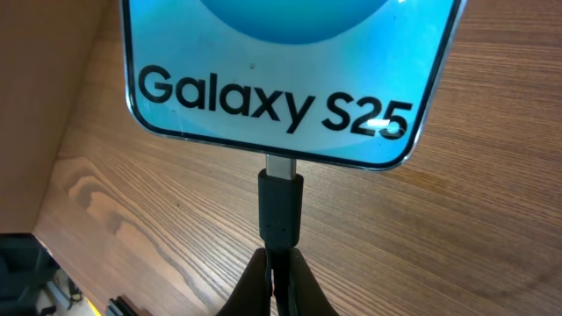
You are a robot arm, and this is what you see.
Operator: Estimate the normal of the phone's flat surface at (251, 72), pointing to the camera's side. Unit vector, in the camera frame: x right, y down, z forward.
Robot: [-0.16, 0.35, -0.92]
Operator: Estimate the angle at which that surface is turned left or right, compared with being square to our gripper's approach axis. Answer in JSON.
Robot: {"direction": "left", "degrees": 9}
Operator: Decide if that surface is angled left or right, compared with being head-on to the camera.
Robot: Left
